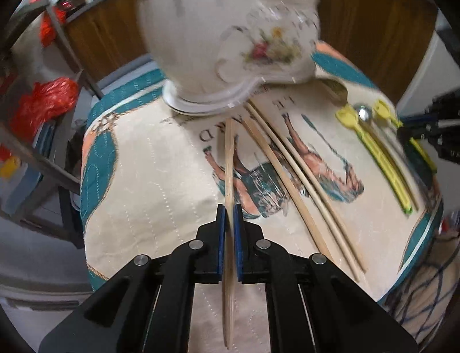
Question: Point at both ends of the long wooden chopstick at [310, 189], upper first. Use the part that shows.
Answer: [247, 104] and [360, 280]

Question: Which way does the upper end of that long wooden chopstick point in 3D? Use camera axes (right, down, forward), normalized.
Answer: [-0.44, -0.81, 0.39]

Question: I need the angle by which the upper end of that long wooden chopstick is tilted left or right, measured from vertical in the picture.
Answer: left by 33 degrees

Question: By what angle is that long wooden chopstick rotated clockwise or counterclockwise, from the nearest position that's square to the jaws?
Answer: counterclockwise by 34 degrees

